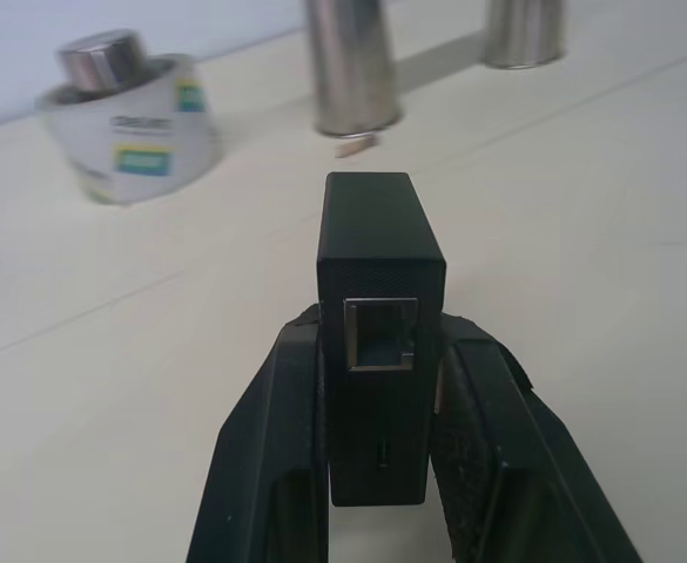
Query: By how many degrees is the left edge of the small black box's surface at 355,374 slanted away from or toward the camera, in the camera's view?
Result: toward by 1 deg
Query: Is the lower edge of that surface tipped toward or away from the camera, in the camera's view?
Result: away
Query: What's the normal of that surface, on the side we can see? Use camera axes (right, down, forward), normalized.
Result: (0.00, 0.34, -0.94)
